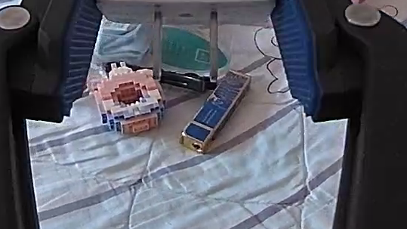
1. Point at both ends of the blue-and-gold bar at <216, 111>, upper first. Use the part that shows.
<243, 73> and <188, 148>
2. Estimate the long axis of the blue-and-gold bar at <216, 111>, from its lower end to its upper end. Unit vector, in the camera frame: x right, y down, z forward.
x=0.48, y=-0.68, z=0.55
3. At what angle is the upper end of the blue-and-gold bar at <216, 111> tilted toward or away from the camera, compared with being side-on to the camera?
away by 35°
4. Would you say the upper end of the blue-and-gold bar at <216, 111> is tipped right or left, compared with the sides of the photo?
right
